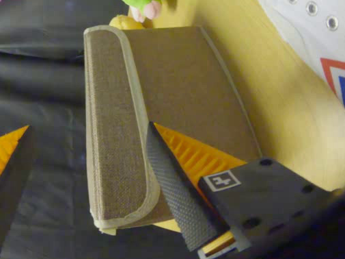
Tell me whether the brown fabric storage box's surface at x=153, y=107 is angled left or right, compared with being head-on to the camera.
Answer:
right
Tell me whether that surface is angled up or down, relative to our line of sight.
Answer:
up
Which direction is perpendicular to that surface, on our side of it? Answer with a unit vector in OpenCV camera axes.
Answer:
x=0.38, y=-0.35, z=-0.86
